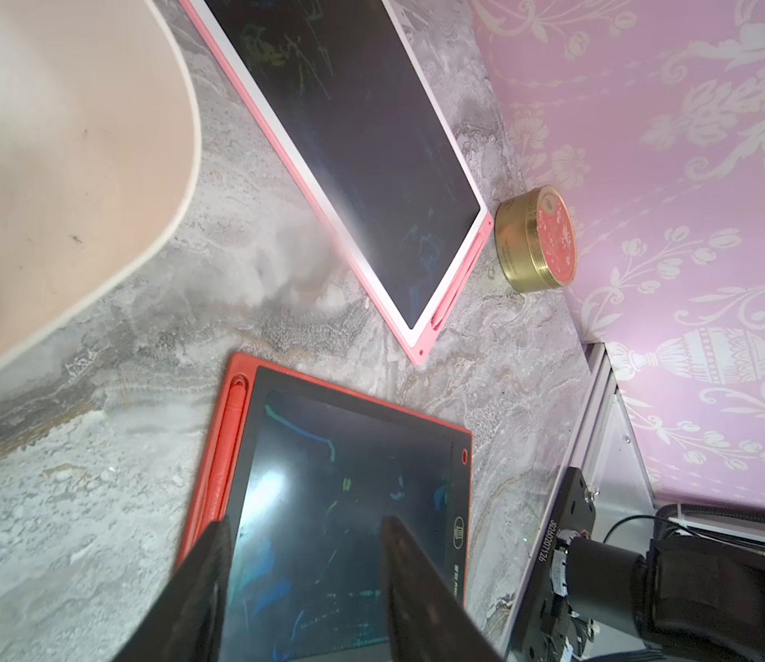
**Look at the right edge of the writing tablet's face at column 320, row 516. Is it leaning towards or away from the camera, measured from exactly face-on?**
away from the camera

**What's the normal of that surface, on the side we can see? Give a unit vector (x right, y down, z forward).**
[0.74, -0.10, -0.66]

